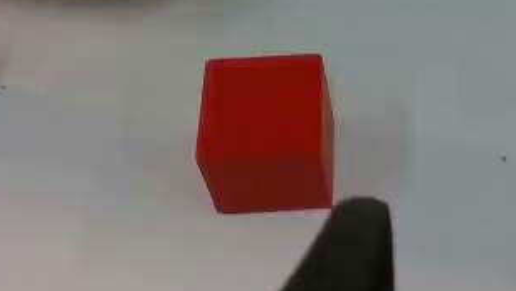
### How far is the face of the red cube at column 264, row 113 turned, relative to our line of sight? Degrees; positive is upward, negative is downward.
34

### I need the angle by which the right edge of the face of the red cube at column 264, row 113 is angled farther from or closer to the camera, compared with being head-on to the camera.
11° closer to the camera.

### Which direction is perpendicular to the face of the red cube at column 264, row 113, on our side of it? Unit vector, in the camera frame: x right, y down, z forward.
[-0.17, -0.52, -0.84]

